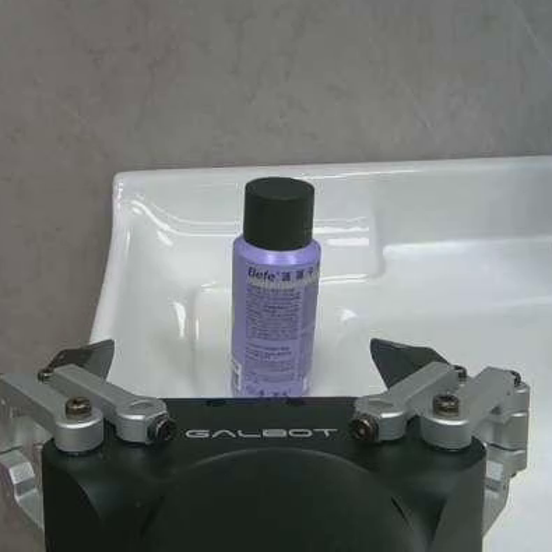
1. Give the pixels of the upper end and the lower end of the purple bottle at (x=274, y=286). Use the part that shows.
(x=280, y=177) and (x=267, y=398)
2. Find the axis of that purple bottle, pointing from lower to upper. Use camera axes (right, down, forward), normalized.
[0.06, -0.92, -0.40]
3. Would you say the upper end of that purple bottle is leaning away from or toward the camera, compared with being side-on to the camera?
toward
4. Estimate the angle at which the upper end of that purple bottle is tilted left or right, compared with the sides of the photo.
right by 3°
